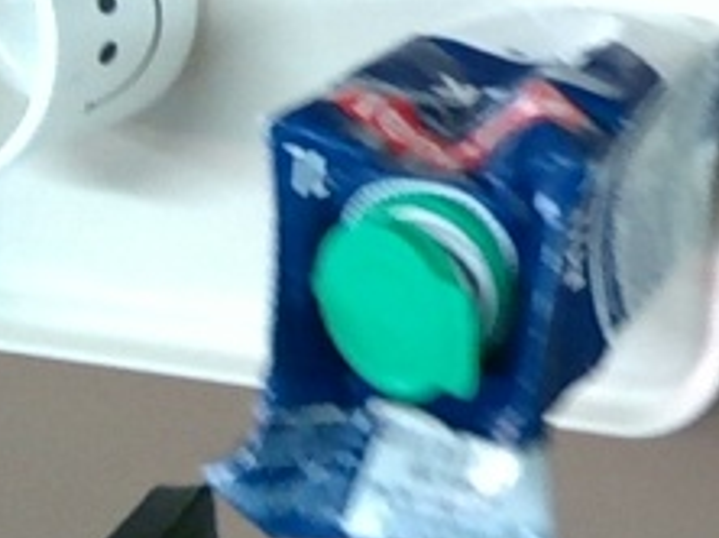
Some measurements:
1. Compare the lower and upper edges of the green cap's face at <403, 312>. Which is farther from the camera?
Lower
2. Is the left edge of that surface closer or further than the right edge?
Further
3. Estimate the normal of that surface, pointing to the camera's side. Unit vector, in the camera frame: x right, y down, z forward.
[-0.49, 0.36, -0.79]
